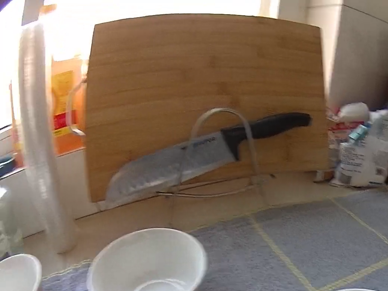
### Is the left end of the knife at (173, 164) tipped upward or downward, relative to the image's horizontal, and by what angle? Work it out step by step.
Ends: left (102, 196); right (248, 139)
Result: Down by 22 deg.

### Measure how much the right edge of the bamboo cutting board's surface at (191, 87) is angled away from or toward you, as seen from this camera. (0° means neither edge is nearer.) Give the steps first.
Normal (right, down, forward): (0.14, -0.10, -0.99)
Result: Away by 8 deg.

